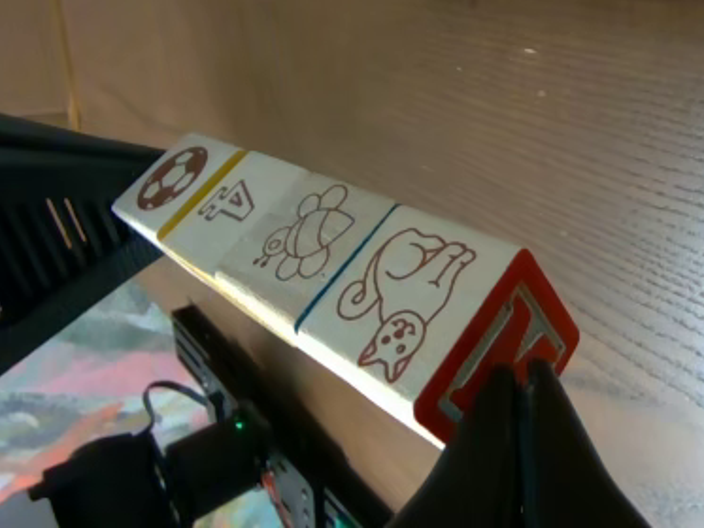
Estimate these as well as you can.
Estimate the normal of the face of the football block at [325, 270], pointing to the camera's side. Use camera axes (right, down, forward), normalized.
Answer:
x=-0.53, y=-0.55, z=-0.64
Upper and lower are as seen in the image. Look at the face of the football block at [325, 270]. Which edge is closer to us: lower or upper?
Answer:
Lower.
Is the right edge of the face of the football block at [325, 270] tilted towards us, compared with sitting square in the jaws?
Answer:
Yes.
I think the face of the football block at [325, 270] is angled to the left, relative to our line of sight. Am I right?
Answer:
Yes.
